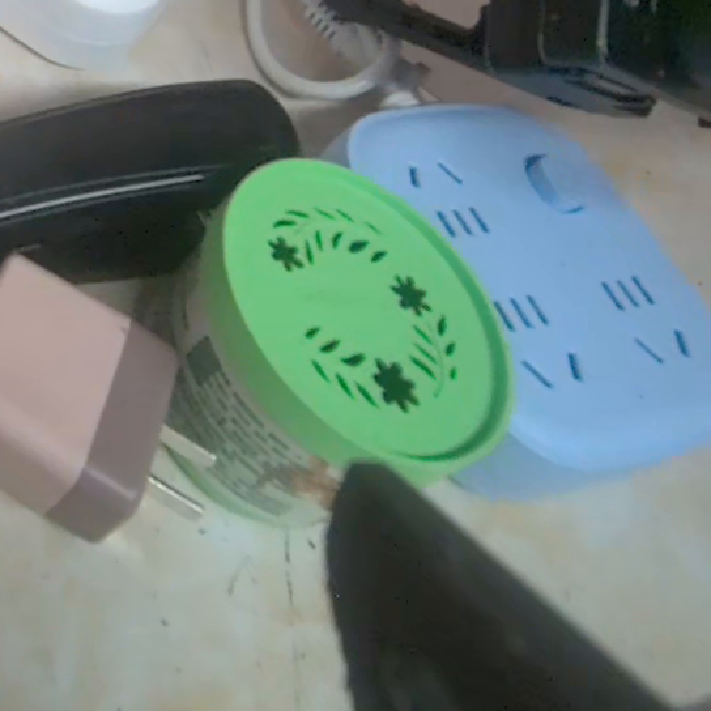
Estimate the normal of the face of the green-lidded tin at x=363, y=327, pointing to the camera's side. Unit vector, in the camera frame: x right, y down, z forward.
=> x=0.58, y=-0.42, z=-0.70
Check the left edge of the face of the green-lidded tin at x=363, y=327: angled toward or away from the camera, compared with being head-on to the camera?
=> Toward
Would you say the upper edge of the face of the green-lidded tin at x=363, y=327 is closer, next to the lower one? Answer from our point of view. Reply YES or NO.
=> NO
